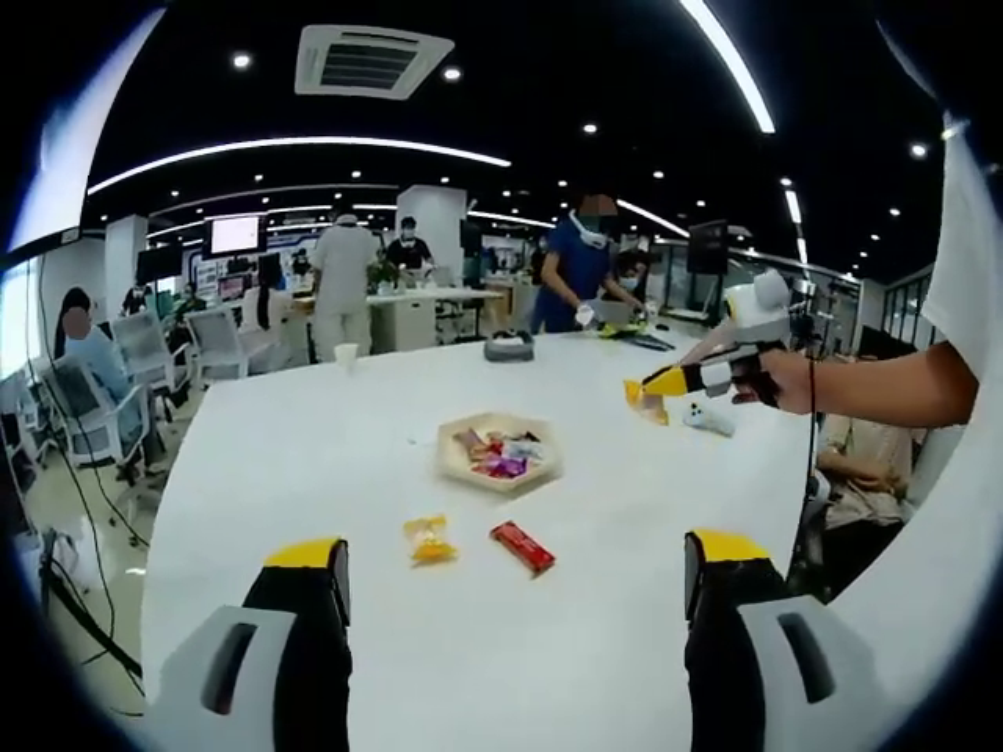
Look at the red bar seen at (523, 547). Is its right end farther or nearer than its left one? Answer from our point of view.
nearer
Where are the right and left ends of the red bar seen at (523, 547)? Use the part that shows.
(549, 569) and (496, 524)
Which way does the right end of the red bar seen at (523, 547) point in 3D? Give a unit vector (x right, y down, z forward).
x=0.61, y=0.26, z=-0.75
